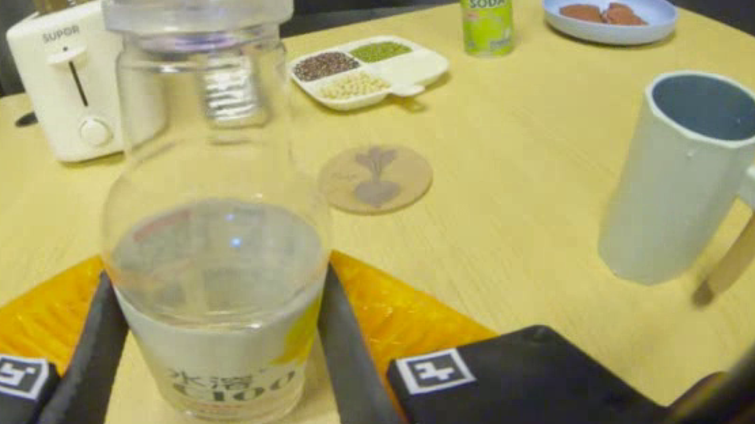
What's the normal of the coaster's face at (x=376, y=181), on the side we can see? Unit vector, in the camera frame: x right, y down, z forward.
x=-0.05, y=-0.69, z=-0.72
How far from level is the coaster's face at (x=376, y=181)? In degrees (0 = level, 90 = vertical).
1°
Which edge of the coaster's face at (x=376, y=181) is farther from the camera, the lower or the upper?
The upper edge
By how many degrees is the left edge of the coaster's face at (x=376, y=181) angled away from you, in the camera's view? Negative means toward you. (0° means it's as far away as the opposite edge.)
5
